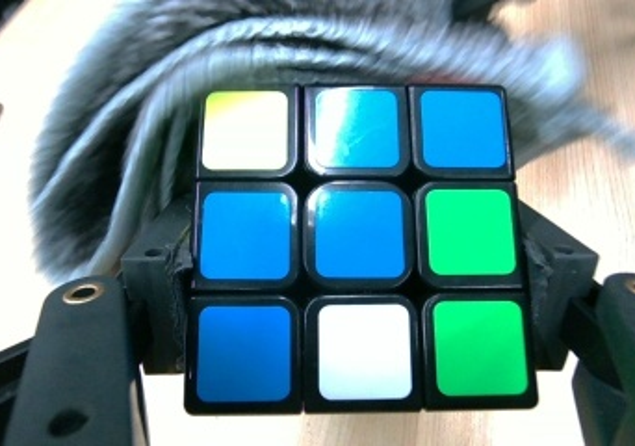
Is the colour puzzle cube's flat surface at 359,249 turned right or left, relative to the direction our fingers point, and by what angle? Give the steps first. Normal (right, down, forward): [0.01, -0.19, -0.98]
Fingers: [-0.01, -0.30, 0.95]
Result: 0°
